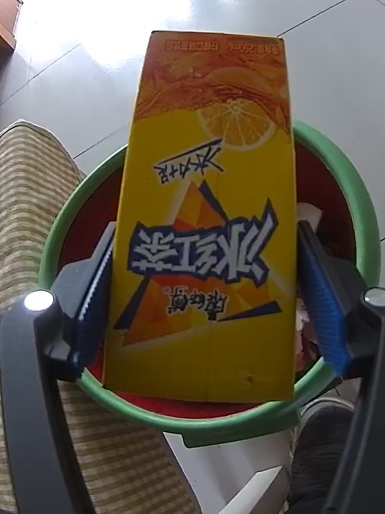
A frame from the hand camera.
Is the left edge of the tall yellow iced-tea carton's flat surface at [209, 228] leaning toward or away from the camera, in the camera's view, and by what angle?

2° toward the camera.

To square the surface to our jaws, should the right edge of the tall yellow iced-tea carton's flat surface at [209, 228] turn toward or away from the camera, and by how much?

Turn it 2° toward the camera.

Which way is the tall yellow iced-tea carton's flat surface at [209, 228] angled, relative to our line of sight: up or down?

Up.

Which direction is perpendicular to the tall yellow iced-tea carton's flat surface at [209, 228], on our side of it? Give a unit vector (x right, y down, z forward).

x=-0.01, y=-0.15, z=-0.99

